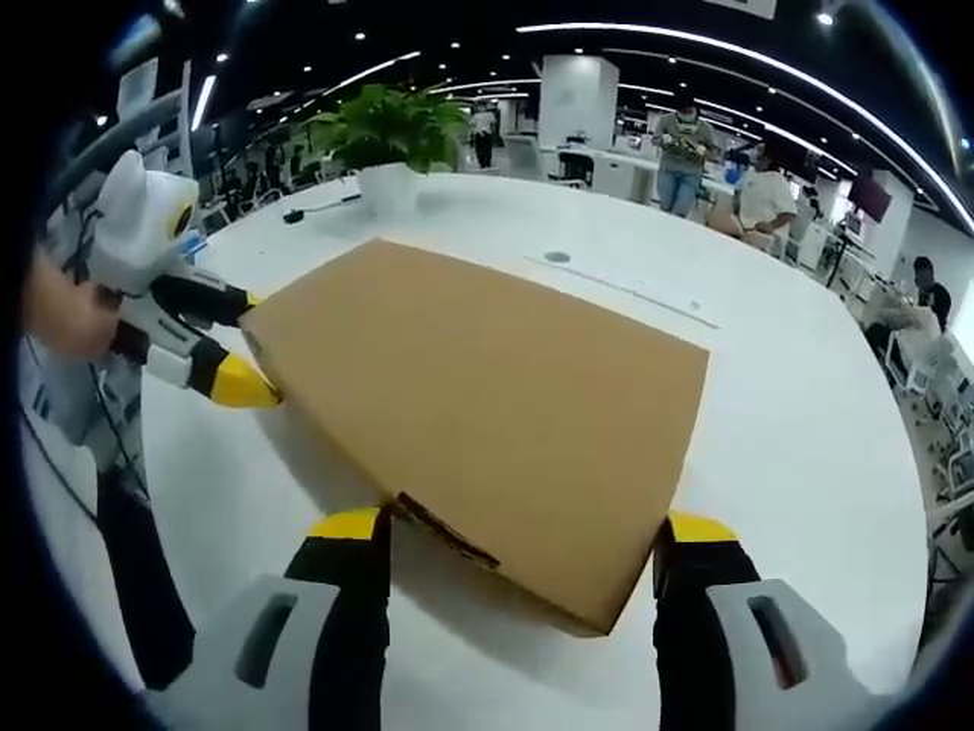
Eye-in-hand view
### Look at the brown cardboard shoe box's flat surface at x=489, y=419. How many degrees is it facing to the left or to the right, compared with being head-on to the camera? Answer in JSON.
{"direction": "left", "degrees": 4}

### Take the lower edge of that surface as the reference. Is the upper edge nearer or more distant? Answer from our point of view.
more distant

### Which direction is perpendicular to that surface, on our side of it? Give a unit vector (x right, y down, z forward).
x=-0.07, y=-0.70, z=-0.71

